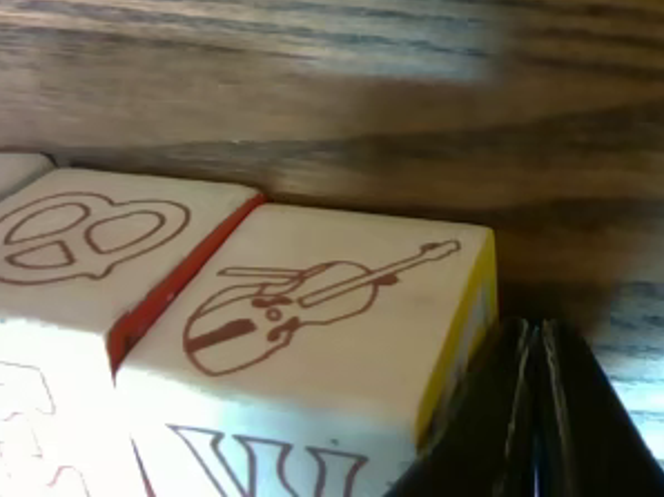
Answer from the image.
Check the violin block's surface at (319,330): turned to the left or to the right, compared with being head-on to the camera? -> Left
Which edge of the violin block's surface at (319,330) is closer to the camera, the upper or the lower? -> Lower
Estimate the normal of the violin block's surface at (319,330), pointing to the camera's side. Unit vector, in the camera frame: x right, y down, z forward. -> (-0.15, -0.76, -0.63)
